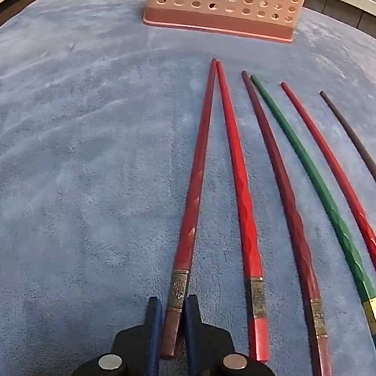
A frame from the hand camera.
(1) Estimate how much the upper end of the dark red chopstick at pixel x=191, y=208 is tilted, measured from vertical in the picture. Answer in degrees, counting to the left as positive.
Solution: -9
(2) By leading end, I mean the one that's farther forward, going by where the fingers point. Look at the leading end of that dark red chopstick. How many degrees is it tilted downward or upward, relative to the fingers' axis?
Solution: 44 degrees up
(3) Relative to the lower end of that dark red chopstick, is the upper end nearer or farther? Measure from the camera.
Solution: Farther
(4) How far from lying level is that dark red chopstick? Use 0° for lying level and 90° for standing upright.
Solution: 0 degrees
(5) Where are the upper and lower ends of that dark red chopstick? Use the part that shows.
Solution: x=213, y=59 and x=166, y=358
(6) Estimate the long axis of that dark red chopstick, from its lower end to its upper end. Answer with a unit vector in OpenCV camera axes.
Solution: [0.13, -0.77, 0.62]
